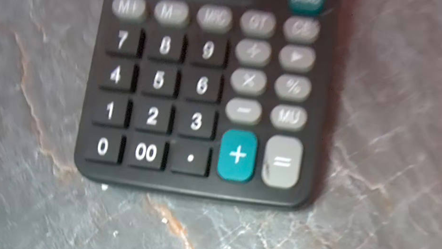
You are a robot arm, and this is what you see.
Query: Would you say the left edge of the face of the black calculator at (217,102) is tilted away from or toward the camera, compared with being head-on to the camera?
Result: away
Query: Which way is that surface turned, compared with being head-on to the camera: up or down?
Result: up
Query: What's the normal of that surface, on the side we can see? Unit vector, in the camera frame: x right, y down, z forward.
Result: (-0.30, -0.46, -0.84)
